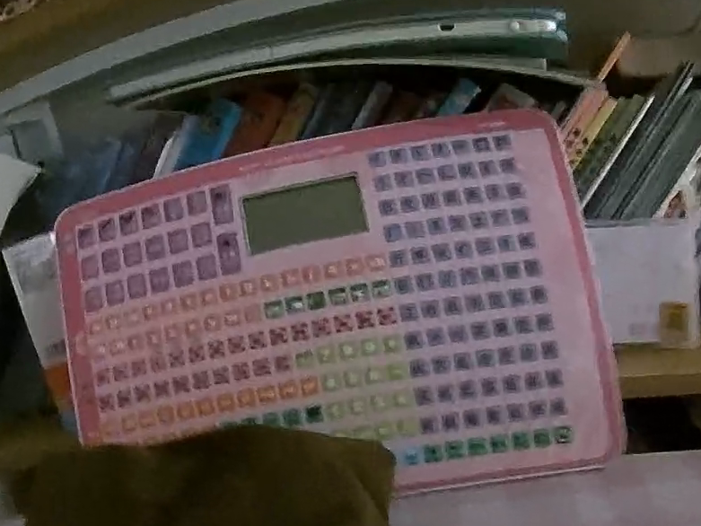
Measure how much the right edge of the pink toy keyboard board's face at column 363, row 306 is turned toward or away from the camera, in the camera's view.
5° toward.
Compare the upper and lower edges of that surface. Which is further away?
Upper.
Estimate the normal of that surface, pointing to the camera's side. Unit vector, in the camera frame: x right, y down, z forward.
(-0.10, -0.25, -0.96)
